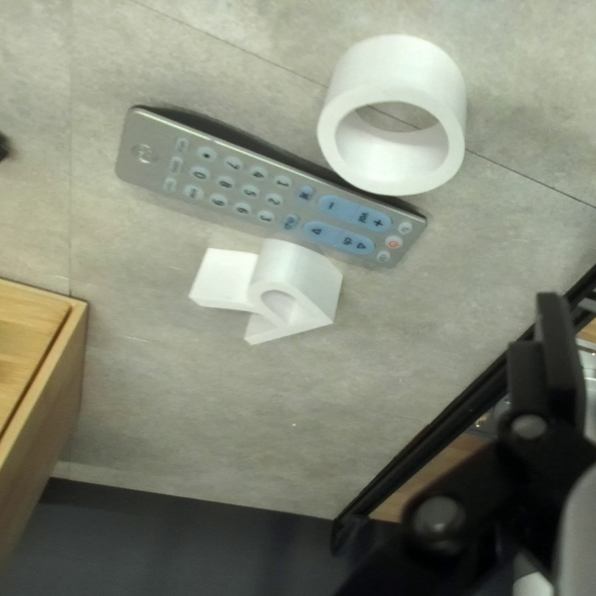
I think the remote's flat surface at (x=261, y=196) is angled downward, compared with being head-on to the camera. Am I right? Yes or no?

Yes.

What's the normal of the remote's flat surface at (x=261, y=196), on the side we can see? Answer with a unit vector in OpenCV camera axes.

x=-0.11, y=0.78, z=-0.62

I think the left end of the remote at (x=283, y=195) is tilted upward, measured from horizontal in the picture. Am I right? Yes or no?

Yes.

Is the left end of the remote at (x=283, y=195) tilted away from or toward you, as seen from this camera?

Toward me.

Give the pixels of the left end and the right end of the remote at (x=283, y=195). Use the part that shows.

(x=122, y=127) and (x=415, y=251)

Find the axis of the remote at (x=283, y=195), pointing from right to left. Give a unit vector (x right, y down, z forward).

x=-0.92, y=-0.32, z=-0.23

